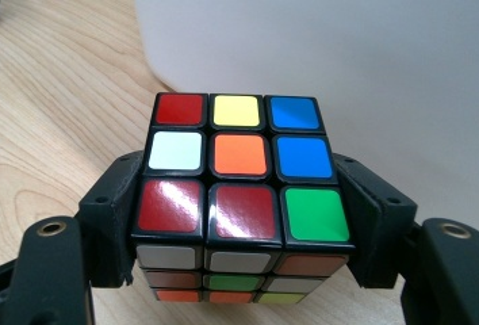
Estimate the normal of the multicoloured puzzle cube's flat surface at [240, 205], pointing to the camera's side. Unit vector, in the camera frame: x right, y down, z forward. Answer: x=0.09, y=-0.58, z=-0.81
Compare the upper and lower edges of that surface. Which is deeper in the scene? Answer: upper
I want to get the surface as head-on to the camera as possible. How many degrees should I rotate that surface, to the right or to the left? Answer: turn it 6 degrees left
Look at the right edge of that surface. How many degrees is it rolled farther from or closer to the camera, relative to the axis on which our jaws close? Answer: 0 degrees
